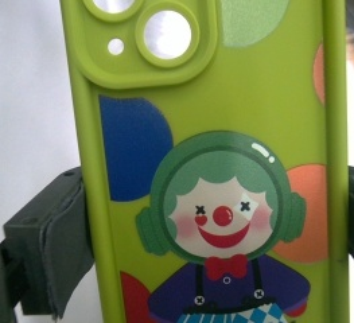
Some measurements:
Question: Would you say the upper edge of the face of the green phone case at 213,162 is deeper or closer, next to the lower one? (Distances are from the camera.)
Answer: closer

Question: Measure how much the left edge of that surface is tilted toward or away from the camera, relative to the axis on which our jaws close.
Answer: 0°

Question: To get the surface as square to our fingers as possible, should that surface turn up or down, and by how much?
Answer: turn it 10° down

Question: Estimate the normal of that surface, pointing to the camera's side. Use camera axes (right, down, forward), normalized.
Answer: [-0.03, 0.14, -0.99]

